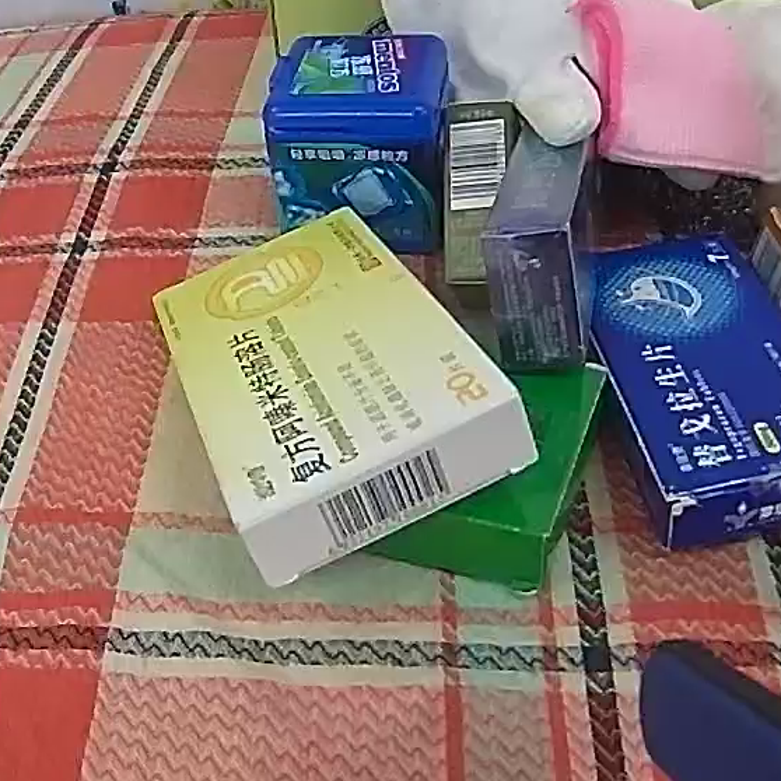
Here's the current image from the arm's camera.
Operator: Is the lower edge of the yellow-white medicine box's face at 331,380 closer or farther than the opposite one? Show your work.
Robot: Normal (right, down, forward): [-0.25, -0.73, -0.64]
Result: closer
